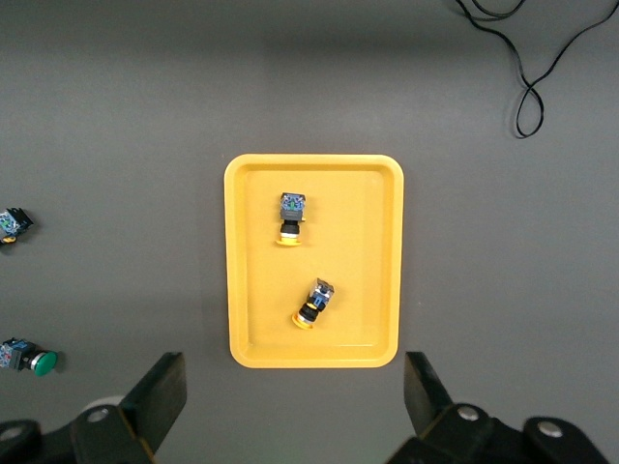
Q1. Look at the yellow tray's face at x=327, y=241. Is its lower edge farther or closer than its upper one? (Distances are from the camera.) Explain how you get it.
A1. Normal (right, down, forward): [0.01, 0.13, -0.99]
Result: Farther.

